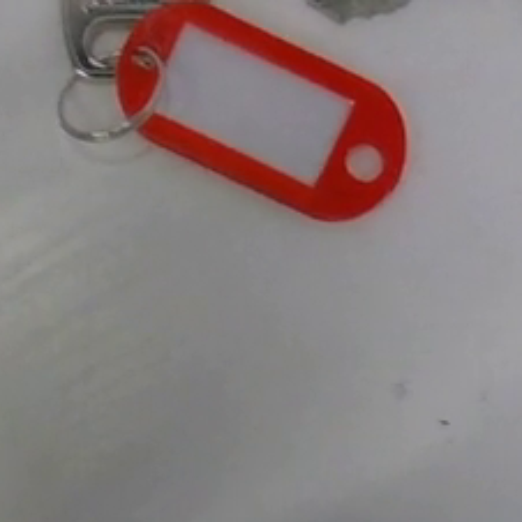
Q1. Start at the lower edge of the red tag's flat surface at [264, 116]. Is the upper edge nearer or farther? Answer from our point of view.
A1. farther

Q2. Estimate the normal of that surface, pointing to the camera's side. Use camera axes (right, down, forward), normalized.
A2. (0.14, -0.19, -0.97)

